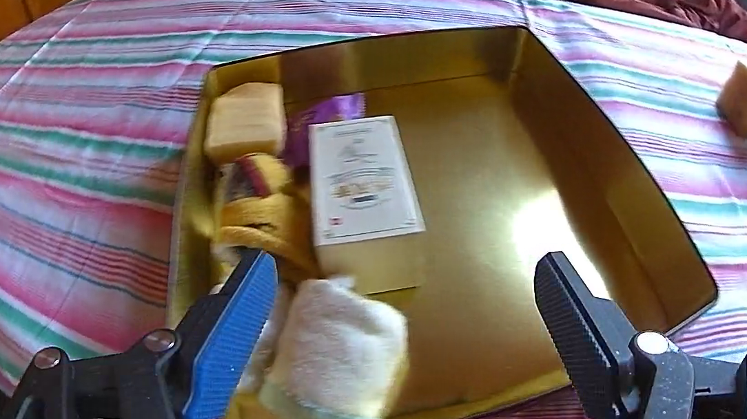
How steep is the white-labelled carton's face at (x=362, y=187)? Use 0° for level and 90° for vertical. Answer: 4 degrees.
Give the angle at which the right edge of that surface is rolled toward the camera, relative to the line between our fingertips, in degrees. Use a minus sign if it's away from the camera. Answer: 1
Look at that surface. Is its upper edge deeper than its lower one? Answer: Yes.
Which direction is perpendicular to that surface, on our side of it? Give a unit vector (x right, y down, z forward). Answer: [-0.06, -0.64, -0.76]
